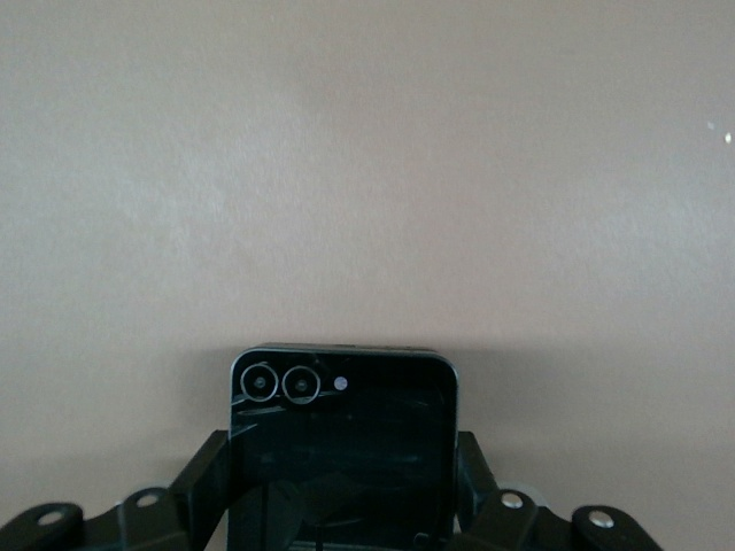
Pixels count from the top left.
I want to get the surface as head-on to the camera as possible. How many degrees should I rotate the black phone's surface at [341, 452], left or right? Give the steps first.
Normal (right, down, forward): (-0.05, -0.05, -1.00)
Result: Turn it 6° right

